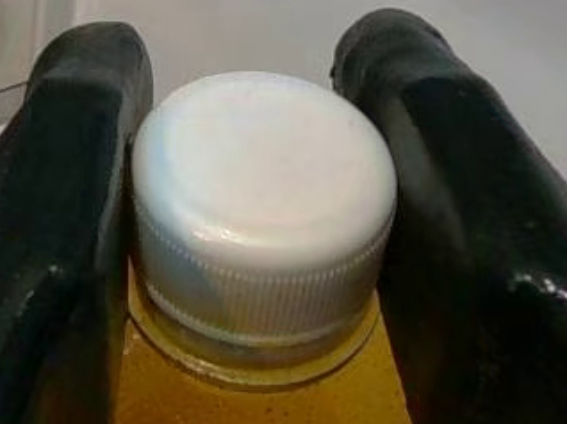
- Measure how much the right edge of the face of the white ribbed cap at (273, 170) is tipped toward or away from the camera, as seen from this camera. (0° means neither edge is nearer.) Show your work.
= Normal (right, down, forward): [0.11, -0.58, -0.80]
Result: Away from the camera by 7°.
